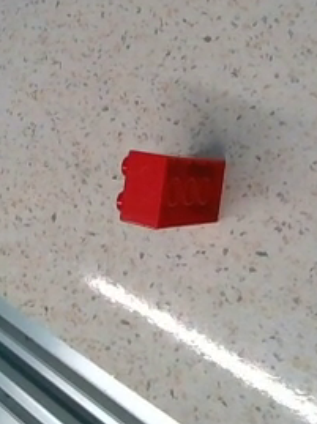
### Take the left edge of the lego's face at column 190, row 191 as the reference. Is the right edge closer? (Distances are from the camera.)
no

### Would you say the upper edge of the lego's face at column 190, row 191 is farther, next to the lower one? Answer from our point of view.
no

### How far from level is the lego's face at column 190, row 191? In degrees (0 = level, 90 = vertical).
86°

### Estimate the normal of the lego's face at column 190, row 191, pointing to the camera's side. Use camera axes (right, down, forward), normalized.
x=0.84, y=0.20, z=-0.51

